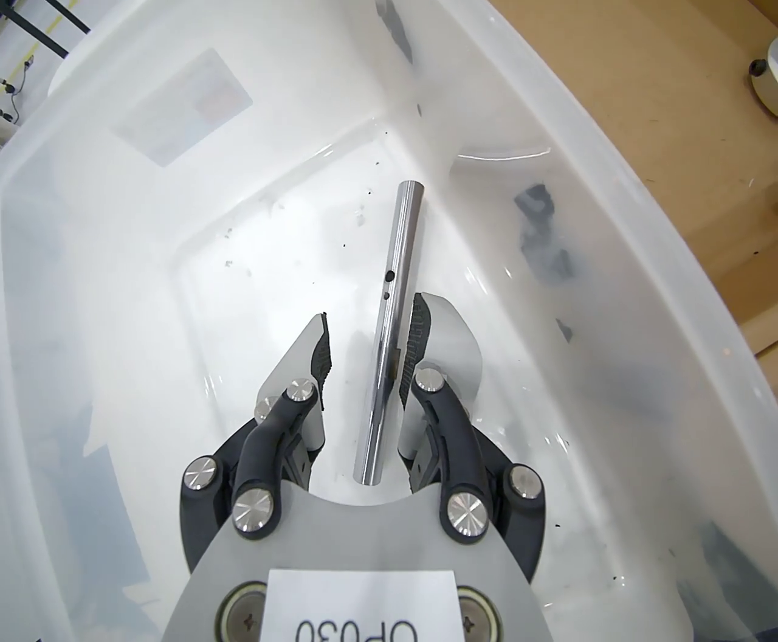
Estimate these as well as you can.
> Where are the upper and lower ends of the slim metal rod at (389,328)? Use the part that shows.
(409,180) and (364,484)
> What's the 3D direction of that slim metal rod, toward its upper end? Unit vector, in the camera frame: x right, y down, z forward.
(0.15, -0.98, 0.11)
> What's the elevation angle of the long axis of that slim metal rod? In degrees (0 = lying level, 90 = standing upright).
3 deg.
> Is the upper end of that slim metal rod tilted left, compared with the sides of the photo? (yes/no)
No.
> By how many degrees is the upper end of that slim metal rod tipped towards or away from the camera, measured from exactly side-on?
Away from the camera by 6 deg.
